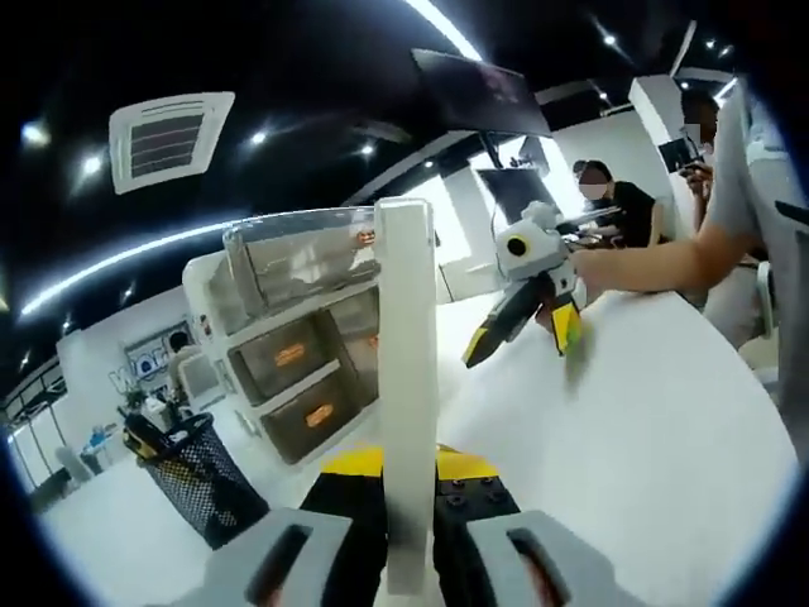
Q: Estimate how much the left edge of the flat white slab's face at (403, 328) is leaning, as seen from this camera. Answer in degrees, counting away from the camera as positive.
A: 5
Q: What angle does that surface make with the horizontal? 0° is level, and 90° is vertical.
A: 77 degrees
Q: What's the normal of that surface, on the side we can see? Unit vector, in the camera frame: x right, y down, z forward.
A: x=-0.09, y=-0.10, z=-0.99
